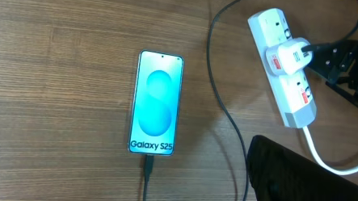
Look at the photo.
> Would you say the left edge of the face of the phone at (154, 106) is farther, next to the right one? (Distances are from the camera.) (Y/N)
N
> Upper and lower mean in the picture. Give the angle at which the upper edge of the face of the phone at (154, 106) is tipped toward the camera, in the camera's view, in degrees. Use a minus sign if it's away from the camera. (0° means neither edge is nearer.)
5
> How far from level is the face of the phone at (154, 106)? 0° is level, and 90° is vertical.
3 deg
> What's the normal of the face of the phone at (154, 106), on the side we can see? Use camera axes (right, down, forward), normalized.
(0.44, 0.05, -0.89)
